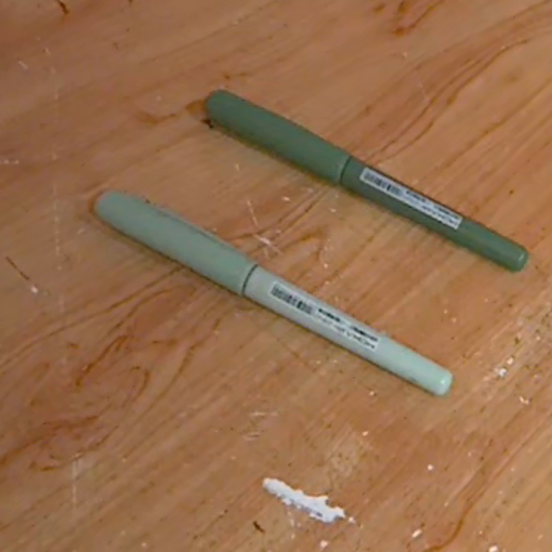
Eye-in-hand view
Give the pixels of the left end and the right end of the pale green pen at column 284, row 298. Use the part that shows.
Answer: column 98, row 198 and column 450, row 388
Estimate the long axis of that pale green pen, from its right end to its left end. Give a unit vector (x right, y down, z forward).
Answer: x=-0.87, y=-0.45, z=0.22
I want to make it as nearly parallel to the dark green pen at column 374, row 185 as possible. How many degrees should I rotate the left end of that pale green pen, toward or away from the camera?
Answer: 0°.
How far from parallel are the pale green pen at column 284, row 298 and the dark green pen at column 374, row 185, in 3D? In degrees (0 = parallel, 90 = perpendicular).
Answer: 2°.
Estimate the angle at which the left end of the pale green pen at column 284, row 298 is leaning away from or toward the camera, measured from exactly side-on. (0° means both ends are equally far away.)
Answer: Away by 12°.
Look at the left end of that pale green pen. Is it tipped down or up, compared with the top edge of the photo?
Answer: Up.
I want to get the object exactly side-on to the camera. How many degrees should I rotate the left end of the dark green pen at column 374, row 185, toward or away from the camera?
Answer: Turn it toward the camera by 10°.
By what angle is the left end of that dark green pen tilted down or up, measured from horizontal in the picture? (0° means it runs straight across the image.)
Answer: Up by 27°.
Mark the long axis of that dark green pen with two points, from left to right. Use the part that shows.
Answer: column 206, row 99 and column 526, row 264
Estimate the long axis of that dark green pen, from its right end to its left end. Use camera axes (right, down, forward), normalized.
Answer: x=-0.88, y=-0.41, z=0.22
